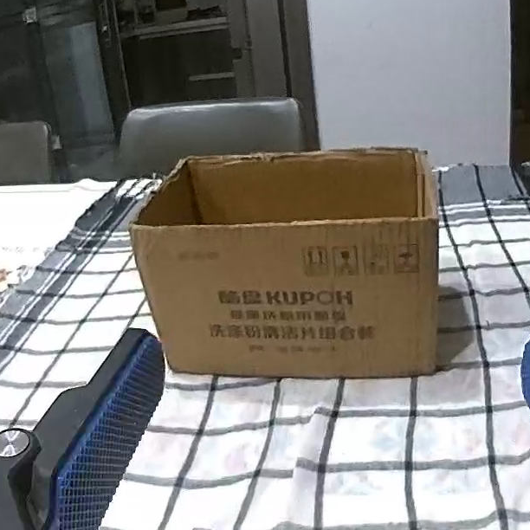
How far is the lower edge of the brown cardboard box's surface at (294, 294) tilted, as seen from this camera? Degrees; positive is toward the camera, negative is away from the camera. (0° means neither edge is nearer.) -37
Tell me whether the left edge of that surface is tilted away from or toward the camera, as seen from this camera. away
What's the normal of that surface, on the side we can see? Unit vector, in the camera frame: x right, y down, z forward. (-0.20, 0.54, -0.82)
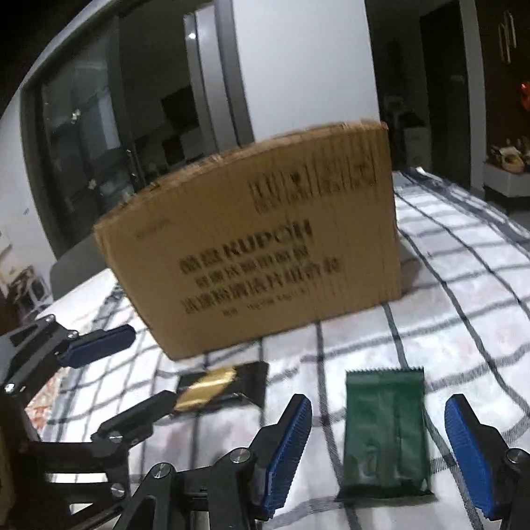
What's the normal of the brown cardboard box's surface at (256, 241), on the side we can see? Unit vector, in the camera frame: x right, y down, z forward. (-0.05, 0.49, -0.87)
